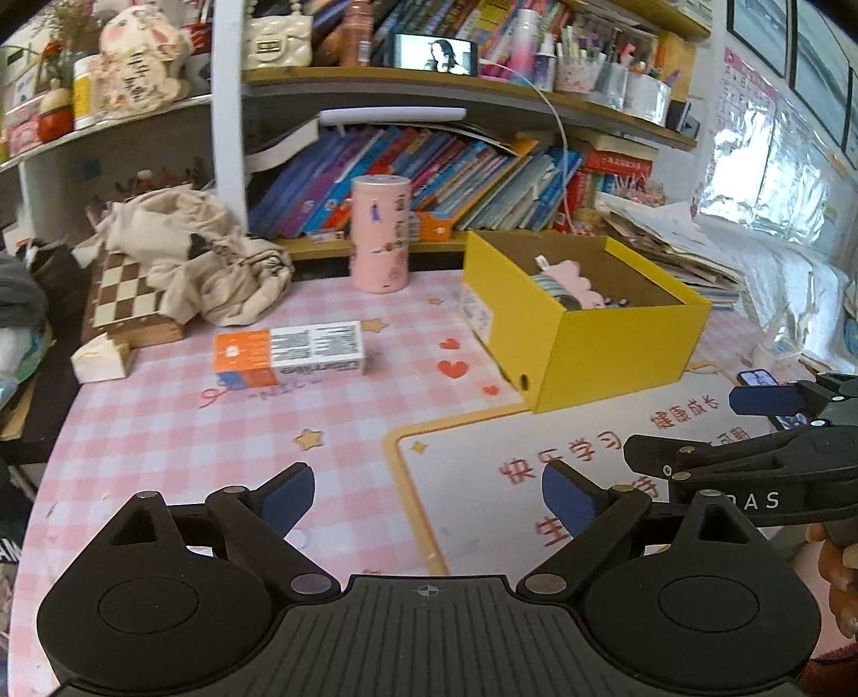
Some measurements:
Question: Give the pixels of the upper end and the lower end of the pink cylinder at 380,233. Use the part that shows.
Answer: 381,175 and 380,293

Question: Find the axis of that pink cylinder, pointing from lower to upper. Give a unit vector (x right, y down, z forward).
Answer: x=0.05, y=-0.84, z=-0.54

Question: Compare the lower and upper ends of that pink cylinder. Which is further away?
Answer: the lower end

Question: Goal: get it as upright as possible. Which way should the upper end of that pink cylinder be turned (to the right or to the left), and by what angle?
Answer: turn it to the right by 1°

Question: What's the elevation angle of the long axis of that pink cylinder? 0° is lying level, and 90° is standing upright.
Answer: 88°

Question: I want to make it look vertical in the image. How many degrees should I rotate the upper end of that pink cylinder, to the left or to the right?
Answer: 0°

